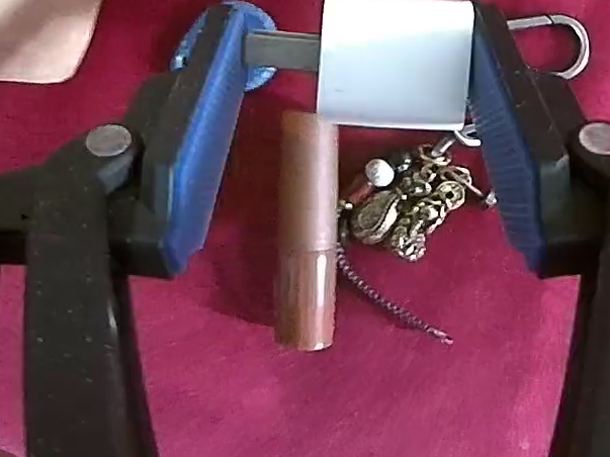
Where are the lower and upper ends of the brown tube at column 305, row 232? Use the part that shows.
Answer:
column 306, row 351 and column 306, row 111
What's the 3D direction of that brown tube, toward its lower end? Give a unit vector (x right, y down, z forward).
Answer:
[-0.01, 0.97, 0.23]
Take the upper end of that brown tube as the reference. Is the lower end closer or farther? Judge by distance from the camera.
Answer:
farther
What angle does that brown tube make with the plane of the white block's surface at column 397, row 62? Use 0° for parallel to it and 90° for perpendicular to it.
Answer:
12°
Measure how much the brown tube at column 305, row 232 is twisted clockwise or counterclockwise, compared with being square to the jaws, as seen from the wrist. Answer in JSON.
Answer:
{"direction": "none", "degrees": 0}
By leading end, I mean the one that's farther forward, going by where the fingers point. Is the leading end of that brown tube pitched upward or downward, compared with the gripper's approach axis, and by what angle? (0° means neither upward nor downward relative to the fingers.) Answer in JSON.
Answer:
{"direction": "up", "degrees": 54}
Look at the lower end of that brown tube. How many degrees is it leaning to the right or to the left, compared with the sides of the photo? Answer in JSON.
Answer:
{"direction": "none", "degrees": 0}
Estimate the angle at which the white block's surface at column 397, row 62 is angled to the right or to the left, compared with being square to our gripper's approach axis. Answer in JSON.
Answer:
{"direction": "left", "degrees": 3}
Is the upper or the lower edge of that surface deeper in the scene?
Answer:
lower
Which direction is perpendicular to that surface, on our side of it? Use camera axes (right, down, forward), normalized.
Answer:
[-0.12, 0.43, -0.89]
